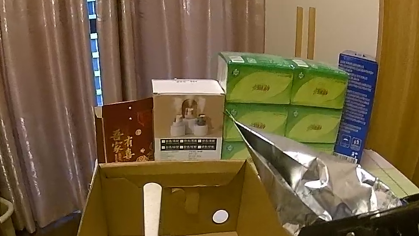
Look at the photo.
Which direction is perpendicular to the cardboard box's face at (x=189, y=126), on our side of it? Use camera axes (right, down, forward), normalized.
x=0.18, y=0.31, z=-0.93
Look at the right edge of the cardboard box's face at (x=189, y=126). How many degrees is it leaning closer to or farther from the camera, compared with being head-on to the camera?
8° farther.
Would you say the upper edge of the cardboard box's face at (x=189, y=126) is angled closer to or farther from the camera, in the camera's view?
Closer.
